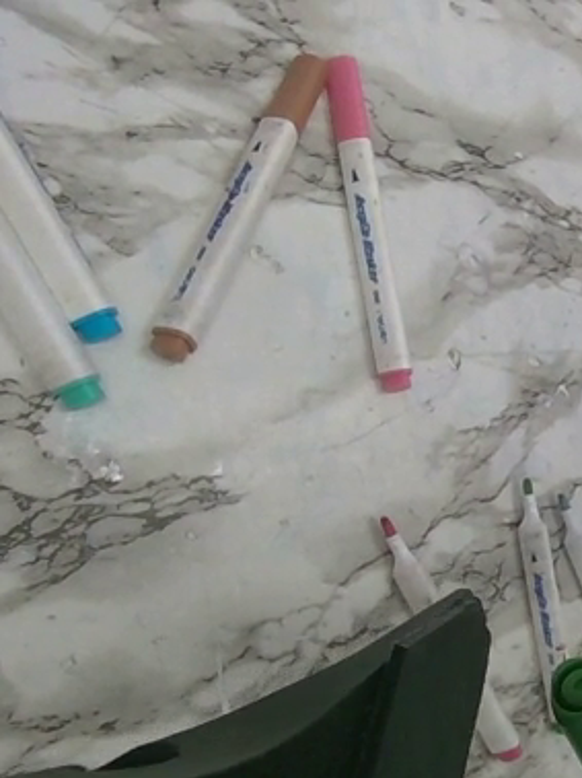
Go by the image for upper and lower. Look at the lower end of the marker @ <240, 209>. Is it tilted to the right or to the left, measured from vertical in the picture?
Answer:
To the left.
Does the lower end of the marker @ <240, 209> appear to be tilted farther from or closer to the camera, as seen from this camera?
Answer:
Closer to the camera.
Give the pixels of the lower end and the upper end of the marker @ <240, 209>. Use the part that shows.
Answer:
<167, 359> and <315, 54>
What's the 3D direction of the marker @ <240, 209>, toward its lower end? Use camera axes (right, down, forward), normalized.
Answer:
(-0.36, 0.88, -0.32)
